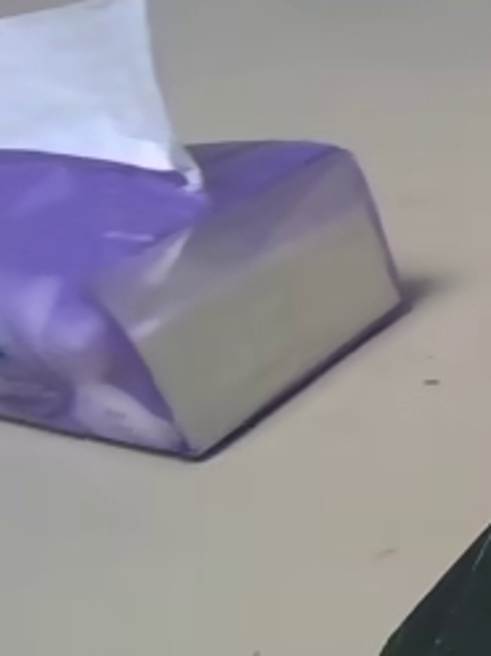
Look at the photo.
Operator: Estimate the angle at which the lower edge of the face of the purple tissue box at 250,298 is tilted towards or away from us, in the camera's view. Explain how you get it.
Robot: Normal (right, down, forward): (0.63, 0.01, -0.78)
Result: 0°
